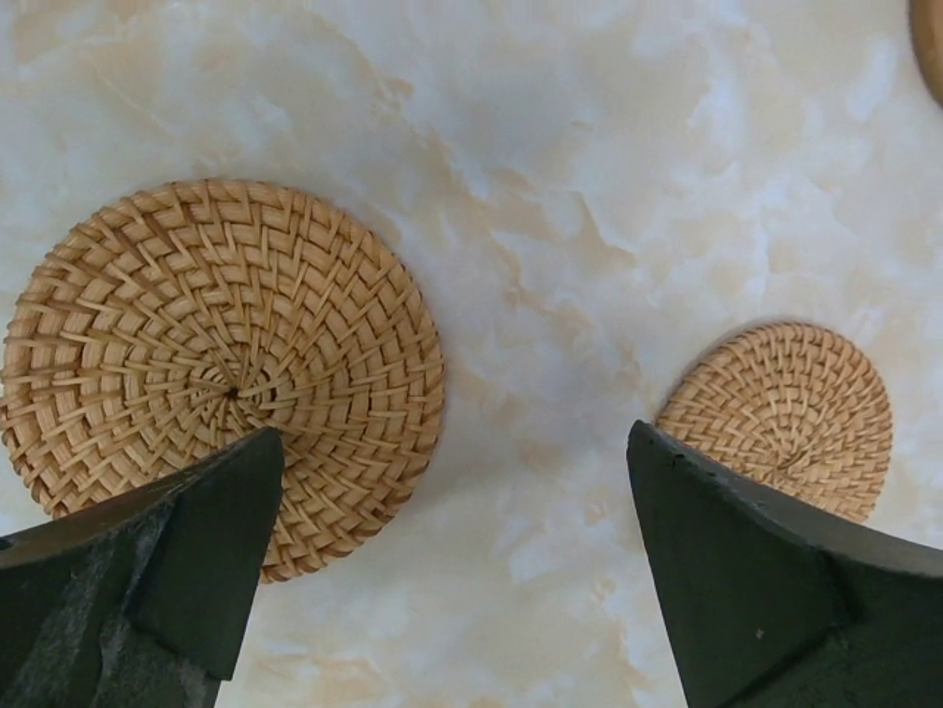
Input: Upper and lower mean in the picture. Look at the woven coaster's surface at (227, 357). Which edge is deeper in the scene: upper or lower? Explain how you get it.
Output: Normal (right, down, forward): [0.24, 0.16, -0.96]
Result: The lower edge.
